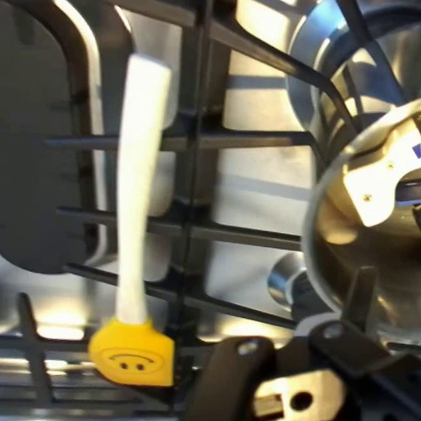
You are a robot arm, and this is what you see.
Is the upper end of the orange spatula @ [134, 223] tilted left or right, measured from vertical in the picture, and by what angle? 3° right
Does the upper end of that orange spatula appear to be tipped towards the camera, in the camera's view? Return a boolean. true
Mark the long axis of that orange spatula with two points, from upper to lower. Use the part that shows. [142, 55] and [126, 392]
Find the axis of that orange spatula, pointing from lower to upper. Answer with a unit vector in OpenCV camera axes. [0.12, -0.78, -0.62]
